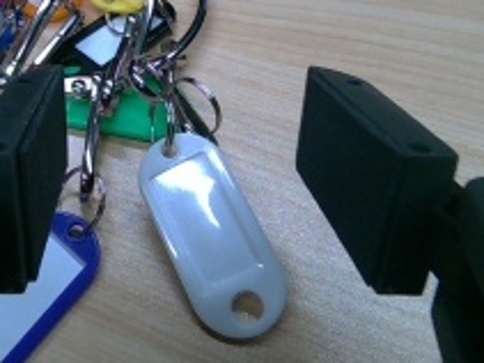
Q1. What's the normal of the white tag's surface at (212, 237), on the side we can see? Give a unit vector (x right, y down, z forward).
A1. x=0.12, y=-0.22, z=-0.97

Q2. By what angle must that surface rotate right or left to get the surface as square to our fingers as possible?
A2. Turn it 6° right.

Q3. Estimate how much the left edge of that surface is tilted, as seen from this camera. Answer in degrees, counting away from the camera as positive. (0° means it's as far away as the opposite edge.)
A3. -4

